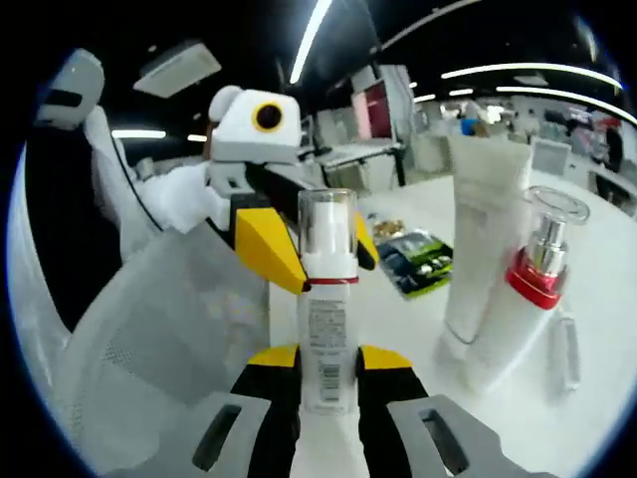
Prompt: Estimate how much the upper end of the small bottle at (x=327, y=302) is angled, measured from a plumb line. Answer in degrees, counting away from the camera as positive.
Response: 28

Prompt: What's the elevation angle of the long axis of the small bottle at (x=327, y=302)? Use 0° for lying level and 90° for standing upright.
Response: 56°

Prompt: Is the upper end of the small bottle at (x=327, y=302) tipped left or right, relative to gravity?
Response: right

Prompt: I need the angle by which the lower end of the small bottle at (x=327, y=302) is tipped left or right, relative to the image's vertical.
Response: 0°

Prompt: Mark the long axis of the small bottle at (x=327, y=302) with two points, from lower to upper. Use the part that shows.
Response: (x=327, y=414) and (x=328, y=189)

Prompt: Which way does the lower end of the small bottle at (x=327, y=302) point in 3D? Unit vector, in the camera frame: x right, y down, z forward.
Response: [-0.01, 1.00, -0.06]

